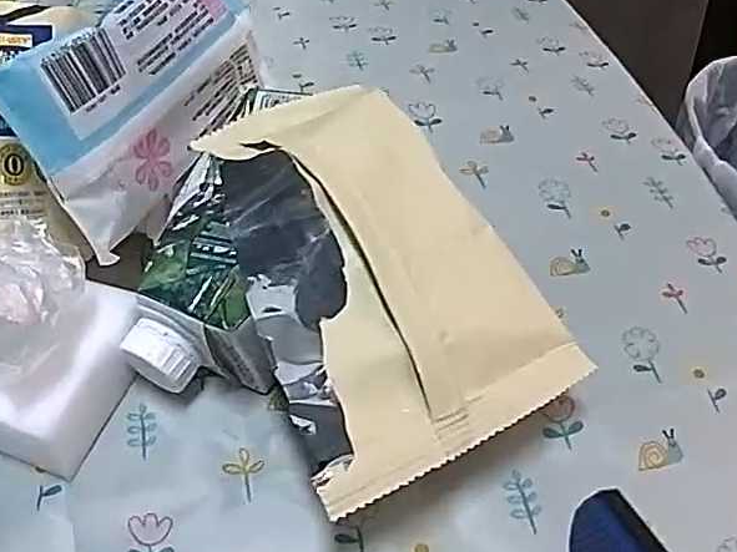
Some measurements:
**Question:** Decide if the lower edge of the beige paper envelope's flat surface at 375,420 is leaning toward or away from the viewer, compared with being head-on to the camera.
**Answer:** Toward the viewer.

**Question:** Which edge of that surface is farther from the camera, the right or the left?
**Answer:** The right edge.

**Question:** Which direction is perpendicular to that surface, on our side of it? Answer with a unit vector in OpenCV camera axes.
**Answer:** x=0.43, y=-0.39, z=-0.82

